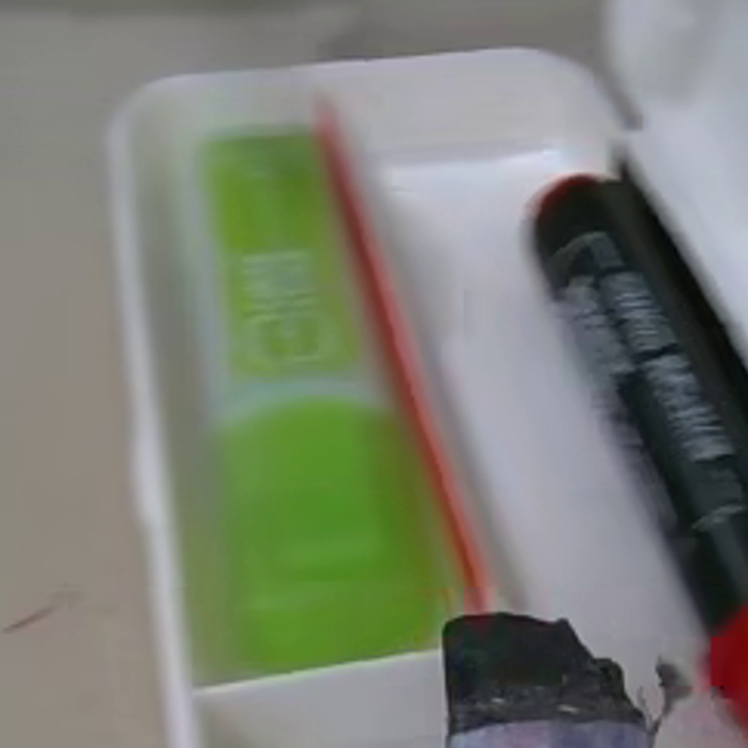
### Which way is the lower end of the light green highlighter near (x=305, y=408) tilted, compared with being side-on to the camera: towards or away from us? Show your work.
Ends: lower (x=350, y=659); upper (x=255, y=130)
Axis, upper to lower (right, down, forward): [0.15, 0.65, -0.74]
Result: Towards us.

